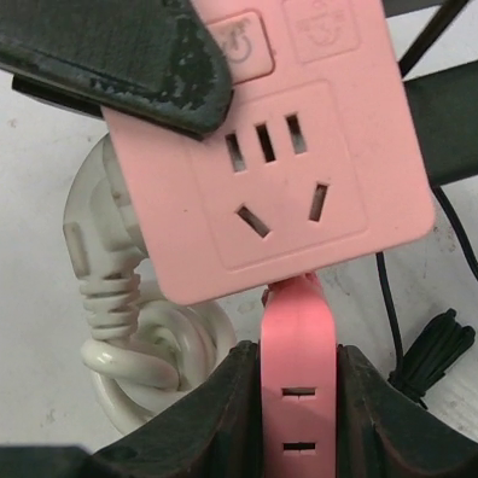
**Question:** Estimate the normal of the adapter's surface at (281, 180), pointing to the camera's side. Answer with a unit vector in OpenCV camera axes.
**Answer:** x=-0.11, y=0.11, z=-0.99

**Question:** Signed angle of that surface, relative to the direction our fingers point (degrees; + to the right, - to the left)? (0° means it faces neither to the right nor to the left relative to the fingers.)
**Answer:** 1

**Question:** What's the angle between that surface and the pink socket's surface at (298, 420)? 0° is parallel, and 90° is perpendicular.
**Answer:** 3°

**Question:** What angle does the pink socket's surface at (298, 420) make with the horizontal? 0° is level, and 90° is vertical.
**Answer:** 32°

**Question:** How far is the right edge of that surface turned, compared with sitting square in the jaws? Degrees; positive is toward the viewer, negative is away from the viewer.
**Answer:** 0

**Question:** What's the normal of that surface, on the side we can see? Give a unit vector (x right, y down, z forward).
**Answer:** x=-0.12, y=0.05, z=-0.99

